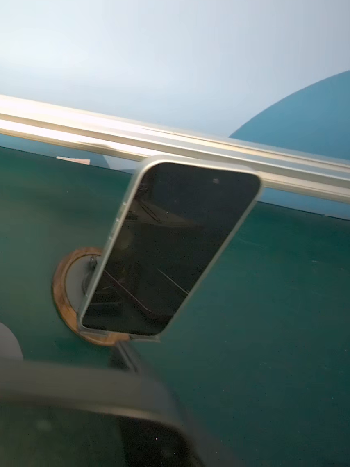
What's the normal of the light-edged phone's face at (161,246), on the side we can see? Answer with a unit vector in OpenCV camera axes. [0.37, 0.61, -0.70]
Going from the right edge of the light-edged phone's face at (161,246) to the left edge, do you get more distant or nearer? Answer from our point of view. Nearer.
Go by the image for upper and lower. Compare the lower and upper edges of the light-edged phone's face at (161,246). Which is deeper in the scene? Lower.
